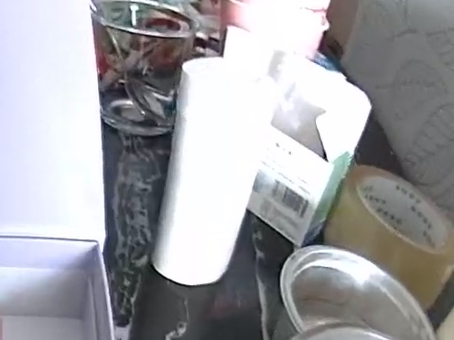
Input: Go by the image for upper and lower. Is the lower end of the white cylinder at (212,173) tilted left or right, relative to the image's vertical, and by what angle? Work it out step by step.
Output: Ends: lower (180,283); upper (237,61)
Result: 14° left
